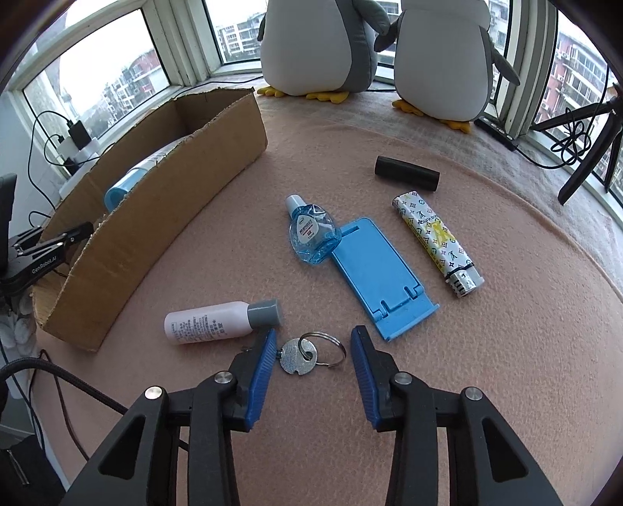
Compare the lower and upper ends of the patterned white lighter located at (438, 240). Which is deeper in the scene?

upper

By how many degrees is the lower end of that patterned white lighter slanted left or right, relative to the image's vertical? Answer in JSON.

{"direction": "right", "degrees": 37}

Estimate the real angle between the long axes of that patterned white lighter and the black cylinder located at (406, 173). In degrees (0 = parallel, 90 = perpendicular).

41°

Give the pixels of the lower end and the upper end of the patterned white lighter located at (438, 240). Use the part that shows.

(473, 291) and (400, 193)

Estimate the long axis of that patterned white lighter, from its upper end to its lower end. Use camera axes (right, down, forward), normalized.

(0.38, 0.77, -0.51)

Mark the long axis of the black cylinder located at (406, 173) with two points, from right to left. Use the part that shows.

(438, 185) and (375, 163)

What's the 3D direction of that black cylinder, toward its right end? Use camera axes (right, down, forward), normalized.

(0.89, 0.34, -0.30)

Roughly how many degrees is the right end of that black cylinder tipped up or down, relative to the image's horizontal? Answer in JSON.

{"direction": "down", "degrees": 19}

